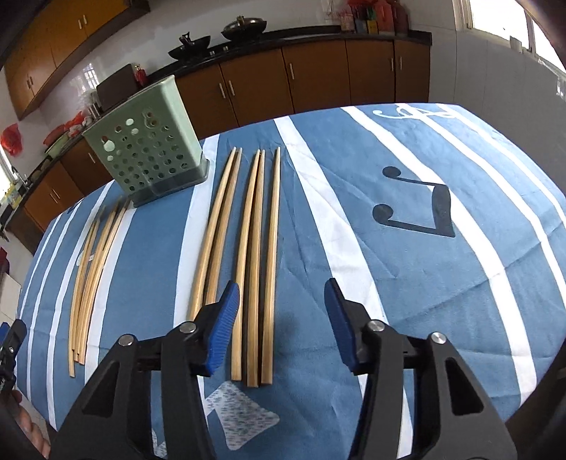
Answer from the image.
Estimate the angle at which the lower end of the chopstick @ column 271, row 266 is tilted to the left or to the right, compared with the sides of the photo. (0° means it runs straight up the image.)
3 degrees left

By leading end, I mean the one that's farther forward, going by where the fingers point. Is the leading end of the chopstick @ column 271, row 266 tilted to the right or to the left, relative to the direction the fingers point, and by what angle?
1 degree right

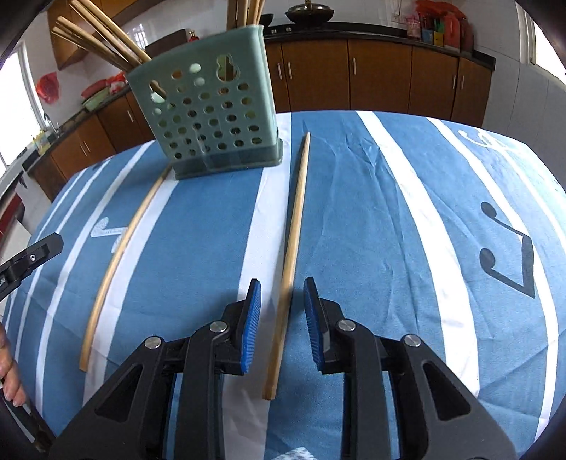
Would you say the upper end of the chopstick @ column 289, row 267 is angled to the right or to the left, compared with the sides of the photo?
right

